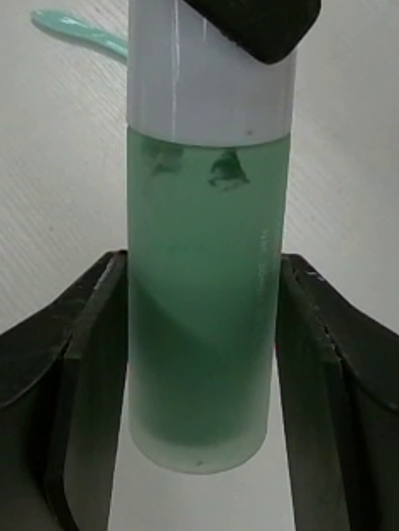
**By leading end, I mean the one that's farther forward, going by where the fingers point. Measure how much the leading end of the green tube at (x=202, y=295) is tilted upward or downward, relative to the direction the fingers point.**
63° up.

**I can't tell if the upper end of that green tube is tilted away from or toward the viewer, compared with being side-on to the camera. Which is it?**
Toward.

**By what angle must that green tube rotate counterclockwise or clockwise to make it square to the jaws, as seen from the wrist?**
Turn it 3° CCW.

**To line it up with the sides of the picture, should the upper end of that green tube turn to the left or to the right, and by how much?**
Turn it 2° left.

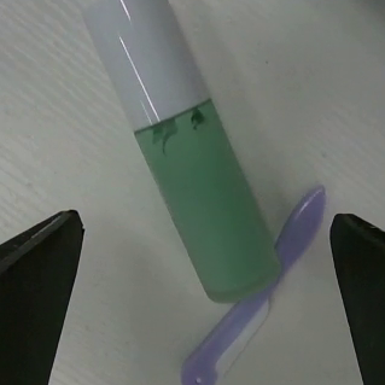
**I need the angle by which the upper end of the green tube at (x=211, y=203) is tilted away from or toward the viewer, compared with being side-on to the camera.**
16° toward.

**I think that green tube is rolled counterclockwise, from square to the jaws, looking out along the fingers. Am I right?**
Yes.

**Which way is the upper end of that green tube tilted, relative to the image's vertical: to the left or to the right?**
Left.

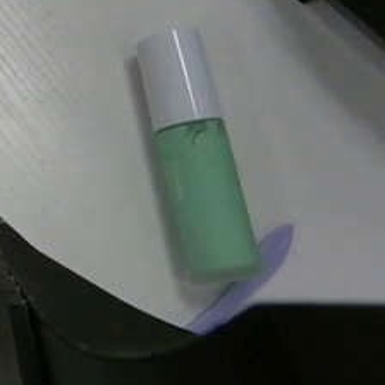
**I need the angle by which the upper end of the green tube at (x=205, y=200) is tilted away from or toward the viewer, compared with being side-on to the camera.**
1° away.

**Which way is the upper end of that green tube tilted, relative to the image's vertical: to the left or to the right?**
Left.

